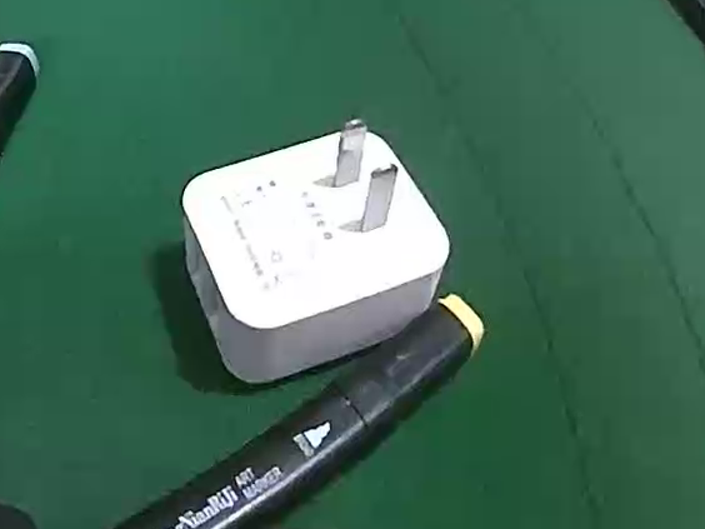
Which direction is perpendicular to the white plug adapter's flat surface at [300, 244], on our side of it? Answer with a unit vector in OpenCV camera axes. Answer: x=0.15, y=-0.58, z=-0.80
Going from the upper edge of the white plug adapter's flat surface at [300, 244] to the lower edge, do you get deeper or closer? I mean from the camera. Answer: closer
